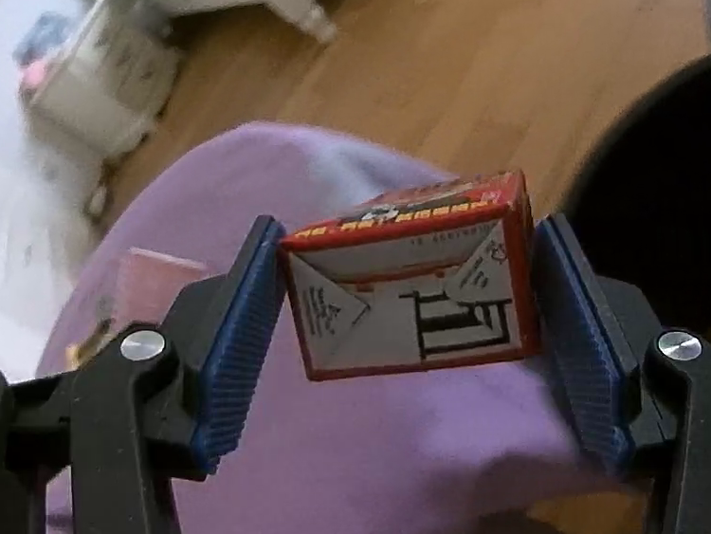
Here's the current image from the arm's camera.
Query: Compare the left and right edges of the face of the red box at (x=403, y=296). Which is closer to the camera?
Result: Right.
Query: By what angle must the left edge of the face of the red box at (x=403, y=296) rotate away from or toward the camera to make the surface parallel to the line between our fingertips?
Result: Turn it toward the camera by 13 degrees.
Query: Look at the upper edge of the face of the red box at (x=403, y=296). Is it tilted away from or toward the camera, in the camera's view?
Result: Toward.
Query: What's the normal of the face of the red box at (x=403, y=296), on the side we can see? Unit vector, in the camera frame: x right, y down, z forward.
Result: [-0.31, 0.30, -0.90]
